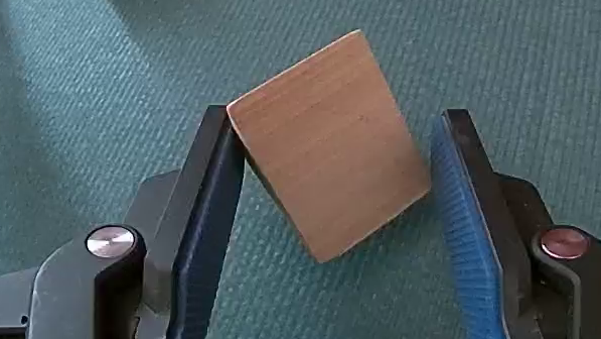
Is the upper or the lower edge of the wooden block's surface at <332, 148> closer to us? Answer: Upper.
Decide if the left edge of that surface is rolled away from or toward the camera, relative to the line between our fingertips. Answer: Toward.
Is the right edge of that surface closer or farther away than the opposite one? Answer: Farther away.
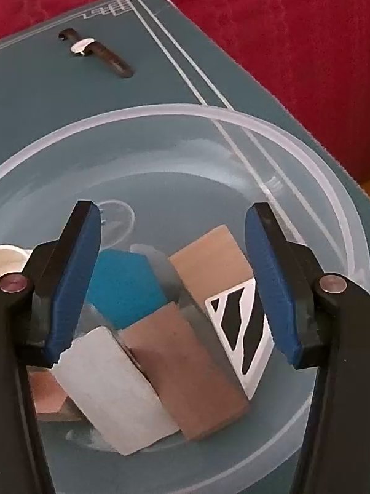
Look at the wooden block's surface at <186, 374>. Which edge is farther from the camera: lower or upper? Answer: Upper.
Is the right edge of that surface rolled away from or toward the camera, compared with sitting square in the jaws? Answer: Toward.
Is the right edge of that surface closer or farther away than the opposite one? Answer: Closer.
